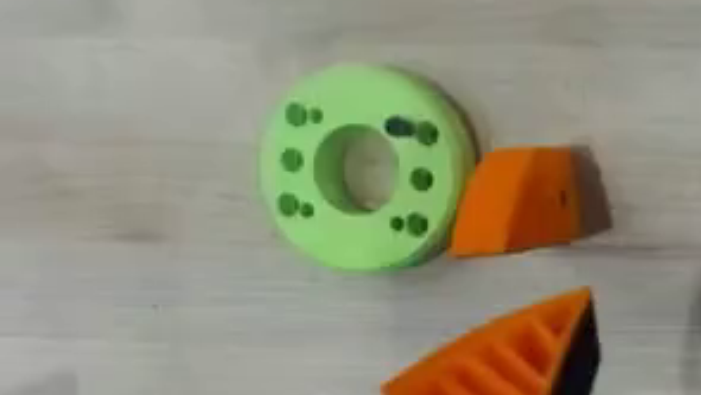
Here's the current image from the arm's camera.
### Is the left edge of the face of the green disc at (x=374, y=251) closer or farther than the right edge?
Farther.

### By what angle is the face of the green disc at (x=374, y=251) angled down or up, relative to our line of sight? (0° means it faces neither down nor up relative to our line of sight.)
Down by 5 degrees.

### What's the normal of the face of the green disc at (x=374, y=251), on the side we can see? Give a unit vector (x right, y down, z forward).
(-0.51, 0.01, -0.86)

